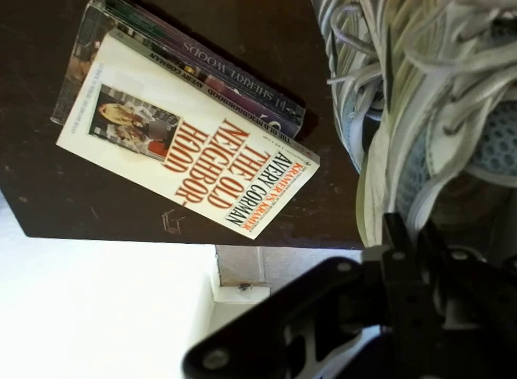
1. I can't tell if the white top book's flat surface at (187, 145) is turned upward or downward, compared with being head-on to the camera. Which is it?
Down
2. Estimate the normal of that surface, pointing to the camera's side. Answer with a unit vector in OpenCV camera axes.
[-0.10, 0.60, -0.80]
